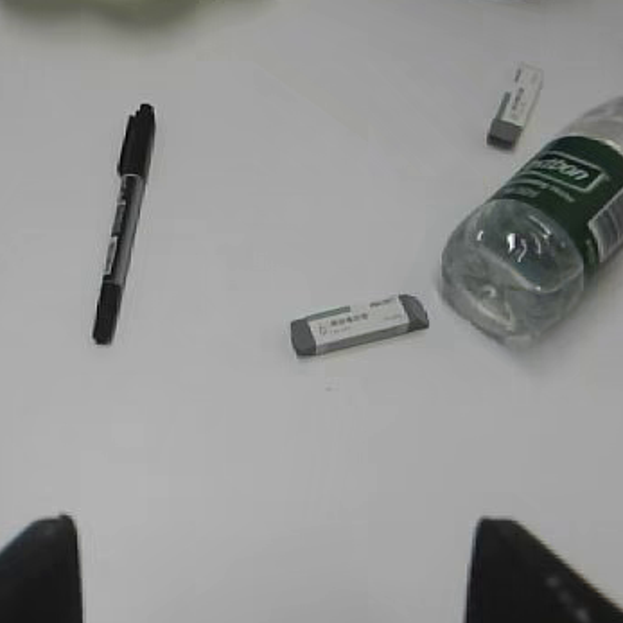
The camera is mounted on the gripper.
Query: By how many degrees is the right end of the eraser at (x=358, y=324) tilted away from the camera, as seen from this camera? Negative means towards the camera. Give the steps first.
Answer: Ends: right (x=425, y=307); left (x=292, y=340)
Axis, left to right (right, down, forward): (0.94, -0.23, 0.24)
Result: 17
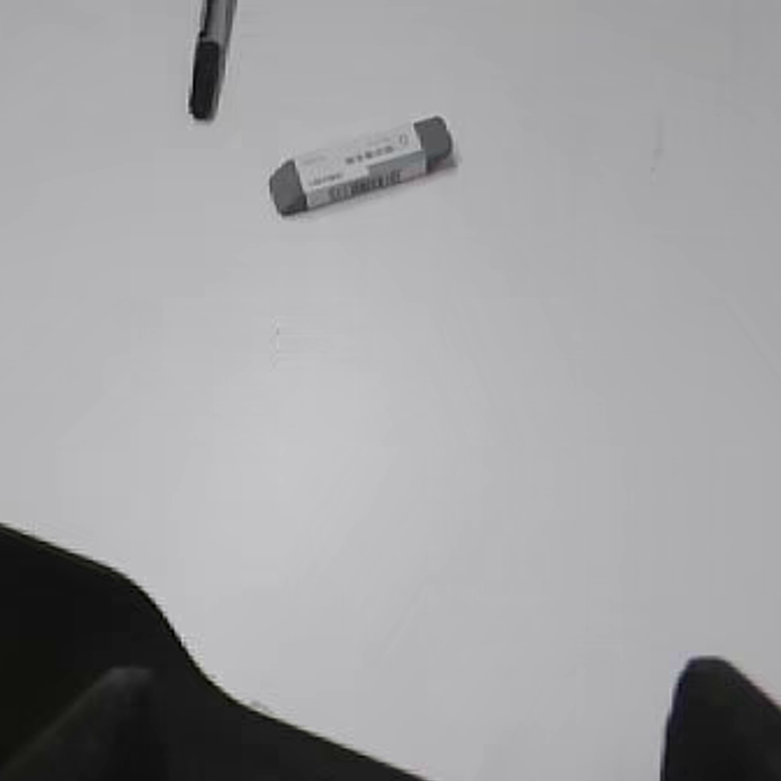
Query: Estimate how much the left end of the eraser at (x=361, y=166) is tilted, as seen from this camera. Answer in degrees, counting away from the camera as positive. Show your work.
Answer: Ends: left (x=271, y=193); right (x=451, y=138)
Axis, right to left (right, down, forward): (-0.94, 0.31, -0.10)
Result: -8
